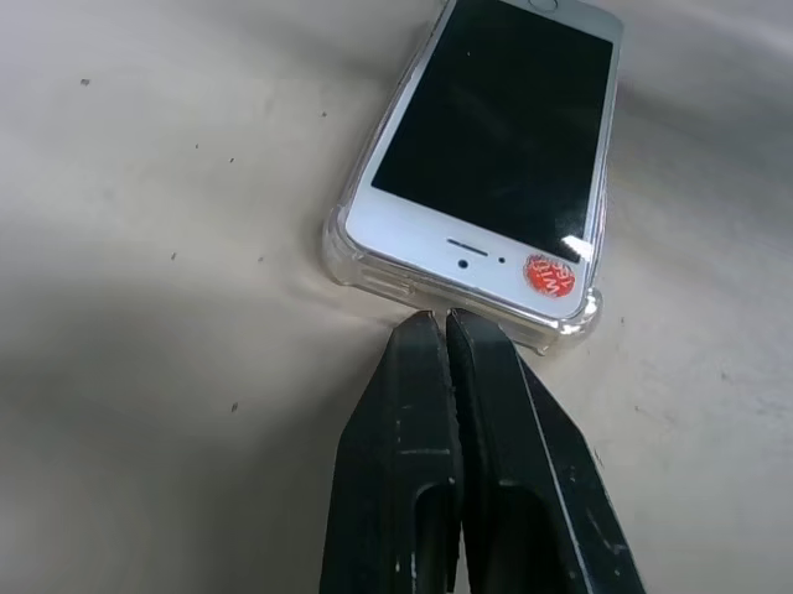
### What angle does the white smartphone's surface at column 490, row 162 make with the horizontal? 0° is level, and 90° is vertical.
4°

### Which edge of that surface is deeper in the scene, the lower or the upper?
Upper

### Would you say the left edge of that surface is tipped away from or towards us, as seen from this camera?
Towards

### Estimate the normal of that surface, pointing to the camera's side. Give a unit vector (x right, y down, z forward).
(0.15, -0.44, -0.89)

